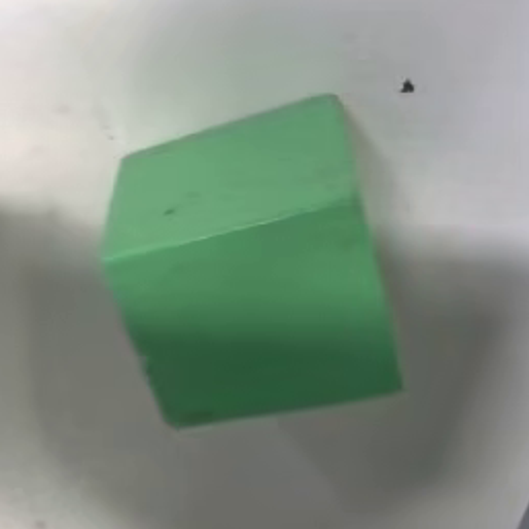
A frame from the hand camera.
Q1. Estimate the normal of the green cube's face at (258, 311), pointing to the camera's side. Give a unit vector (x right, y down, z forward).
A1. [0.05, 0.52, -0.85]

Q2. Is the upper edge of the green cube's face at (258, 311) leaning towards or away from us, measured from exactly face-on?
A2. towards us

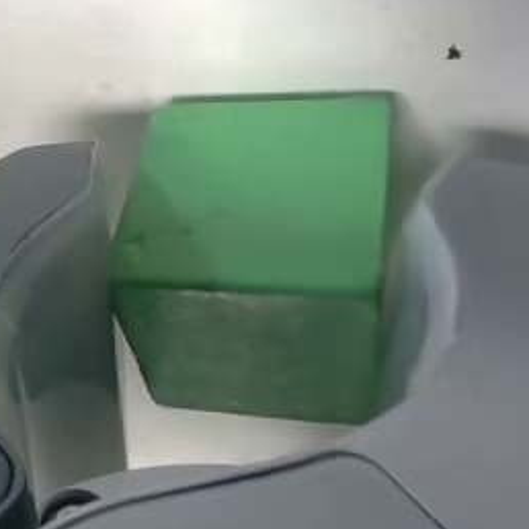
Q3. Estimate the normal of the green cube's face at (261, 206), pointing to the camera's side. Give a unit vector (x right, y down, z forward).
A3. [-0.12, -0.63, -0.77]

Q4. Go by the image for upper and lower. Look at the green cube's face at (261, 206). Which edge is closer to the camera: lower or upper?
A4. the lower edge

